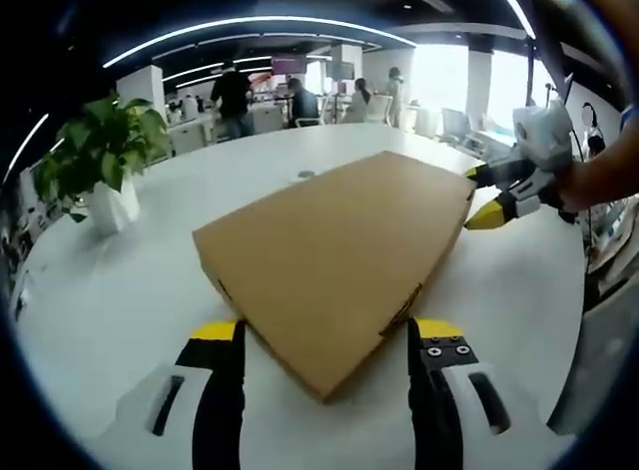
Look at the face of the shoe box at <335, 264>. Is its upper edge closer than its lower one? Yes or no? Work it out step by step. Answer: Normal (right, down, forward): [-0.01, -0.76, -0.65]
Result: no
